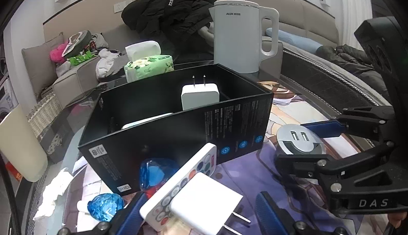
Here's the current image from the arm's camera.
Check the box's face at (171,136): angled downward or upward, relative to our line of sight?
down
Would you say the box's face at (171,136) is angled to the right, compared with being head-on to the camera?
yes
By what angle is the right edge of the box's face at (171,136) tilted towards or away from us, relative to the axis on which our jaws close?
away by 21°
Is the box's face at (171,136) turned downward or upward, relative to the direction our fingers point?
down
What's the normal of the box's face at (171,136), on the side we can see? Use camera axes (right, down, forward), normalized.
x=0.37, y=0.49, z=-0.79
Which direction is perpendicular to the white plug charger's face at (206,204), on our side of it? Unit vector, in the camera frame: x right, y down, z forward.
x=-0.01, y=-0.81, z=-0.59
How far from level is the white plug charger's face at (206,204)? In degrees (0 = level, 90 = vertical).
4°
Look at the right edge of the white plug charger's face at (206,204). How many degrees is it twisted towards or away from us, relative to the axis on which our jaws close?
towards by 2°
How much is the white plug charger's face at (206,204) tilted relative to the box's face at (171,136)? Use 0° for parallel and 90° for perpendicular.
87°
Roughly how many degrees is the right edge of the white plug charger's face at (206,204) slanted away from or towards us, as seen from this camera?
0°
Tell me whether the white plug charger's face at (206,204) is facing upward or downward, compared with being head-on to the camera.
up
